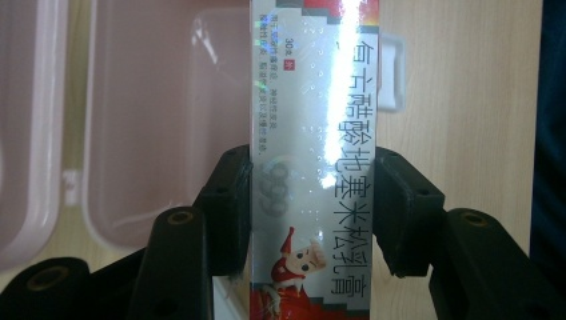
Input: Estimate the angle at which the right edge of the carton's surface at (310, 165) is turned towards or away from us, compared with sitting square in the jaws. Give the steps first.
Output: Normal (right, down, forward): [-0.01, 0.02, -1.00]
Line between the fingertips: [1.00, 0.00, 0.00]
Result: towards us by 1°
